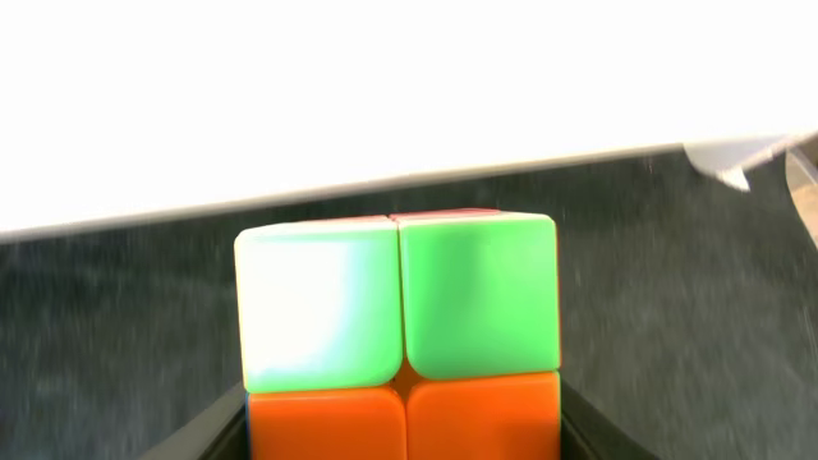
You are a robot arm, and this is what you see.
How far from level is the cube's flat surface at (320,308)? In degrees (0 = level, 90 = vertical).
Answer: 21 degrees
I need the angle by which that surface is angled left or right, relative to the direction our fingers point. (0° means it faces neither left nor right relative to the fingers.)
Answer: 1 degree right
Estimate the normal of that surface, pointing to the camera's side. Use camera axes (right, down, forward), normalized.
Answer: (0.01, 0.01, -1.00)
